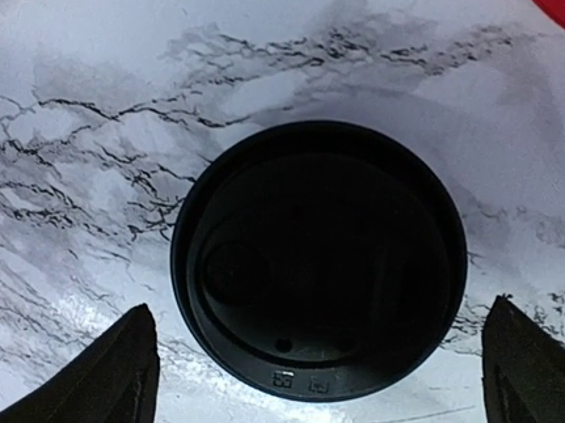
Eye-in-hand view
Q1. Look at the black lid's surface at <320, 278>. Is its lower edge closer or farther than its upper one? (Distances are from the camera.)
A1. Farther.

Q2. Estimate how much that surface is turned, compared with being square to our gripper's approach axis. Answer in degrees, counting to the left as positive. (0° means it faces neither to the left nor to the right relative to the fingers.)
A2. 4

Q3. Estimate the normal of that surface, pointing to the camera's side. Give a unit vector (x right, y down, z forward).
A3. (-0.13, 0.14, -0.98)

